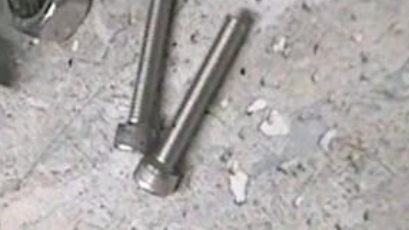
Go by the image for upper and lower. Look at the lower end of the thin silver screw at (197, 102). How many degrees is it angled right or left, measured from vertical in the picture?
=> 28 degrees left.
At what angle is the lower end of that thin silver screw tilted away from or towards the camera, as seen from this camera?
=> 12 degrees away from the camera.
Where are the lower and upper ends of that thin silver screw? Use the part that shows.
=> (149, 192) and (246, 10)
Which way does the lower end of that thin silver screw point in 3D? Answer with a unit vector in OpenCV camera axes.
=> x=-0.49, y=0.85, z=0.21
